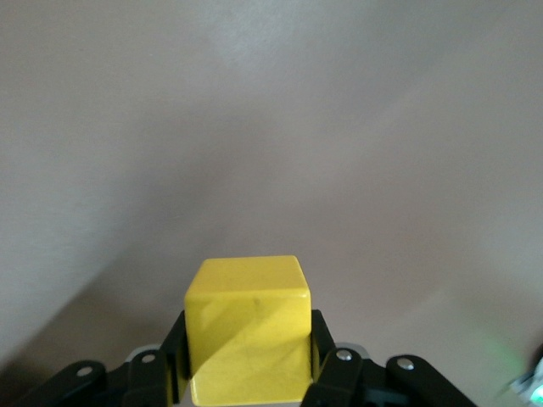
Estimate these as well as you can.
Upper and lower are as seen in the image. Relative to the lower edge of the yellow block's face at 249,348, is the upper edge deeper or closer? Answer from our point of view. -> closer
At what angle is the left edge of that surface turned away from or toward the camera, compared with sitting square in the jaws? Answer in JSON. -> {"direction": "toward", "degrees": 1}
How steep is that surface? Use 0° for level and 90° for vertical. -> 17 deg
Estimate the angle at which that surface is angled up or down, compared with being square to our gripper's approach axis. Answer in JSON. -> {"direction": "up", "degrees": 1}
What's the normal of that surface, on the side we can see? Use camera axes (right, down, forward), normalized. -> [0.01, 0.10, -0.99]
